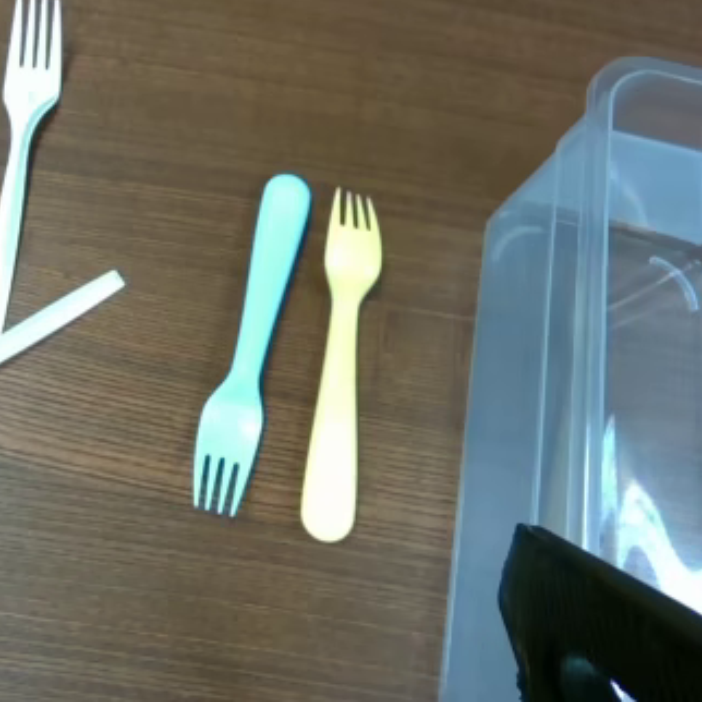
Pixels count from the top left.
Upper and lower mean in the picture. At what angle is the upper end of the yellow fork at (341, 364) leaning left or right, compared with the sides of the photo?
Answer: 5 degrees right
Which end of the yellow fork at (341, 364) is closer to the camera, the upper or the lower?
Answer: The lower end
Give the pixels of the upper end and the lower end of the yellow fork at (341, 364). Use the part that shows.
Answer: (356, 191) and (325, 541)
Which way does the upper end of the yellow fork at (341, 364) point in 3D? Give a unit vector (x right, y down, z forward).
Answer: x=0.09, y=-0.95, z=0.29
